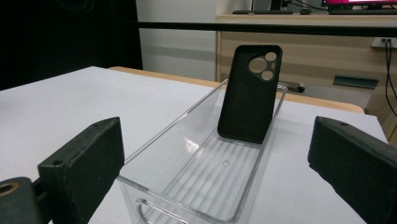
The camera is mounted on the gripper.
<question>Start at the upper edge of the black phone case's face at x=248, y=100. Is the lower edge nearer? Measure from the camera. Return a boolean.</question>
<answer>true</answer>
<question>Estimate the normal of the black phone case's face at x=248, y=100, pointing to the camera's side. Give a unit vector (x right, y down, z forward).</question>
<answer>[-0.27, -0.33, -0.91]</answer>
